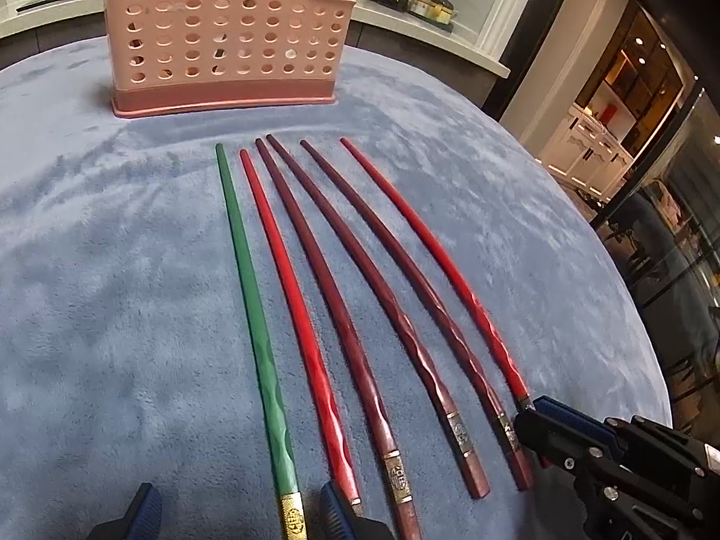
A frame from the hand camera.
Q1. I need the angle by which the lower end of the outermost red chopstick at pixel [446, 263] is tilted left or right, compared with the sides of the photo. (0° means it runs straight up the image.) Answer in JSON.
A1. {"direction": "right", "degrees": 35}

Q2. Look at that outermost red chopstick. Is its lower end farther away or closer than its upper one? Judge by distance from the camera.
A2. Closer

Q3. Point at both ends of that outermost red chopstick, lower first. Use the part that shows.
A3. [526, 406] and [341, 138]

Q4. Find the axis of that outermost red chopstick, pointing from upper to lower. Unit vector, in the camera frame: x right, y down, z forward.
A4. (0.48, 0.77, -0.43)

